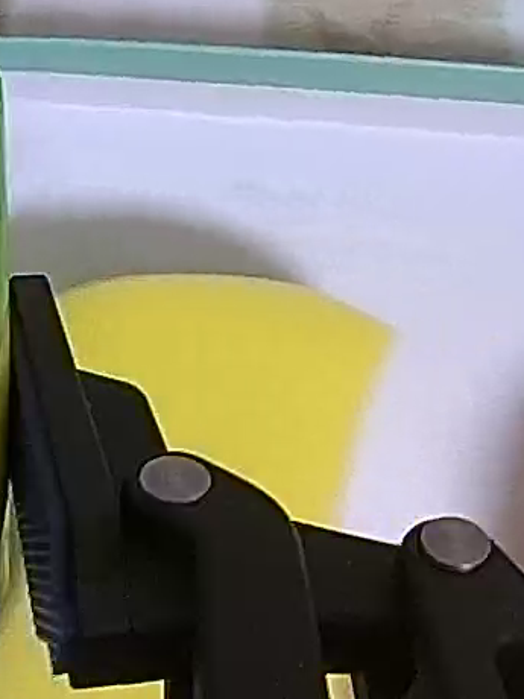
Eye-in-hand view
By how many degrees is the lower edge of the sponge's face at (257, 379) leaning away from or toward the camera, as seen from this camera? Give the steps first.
Normal (right, down, forward): [0.16, -0.09, -0.98]
Result: toward the camera by 3°
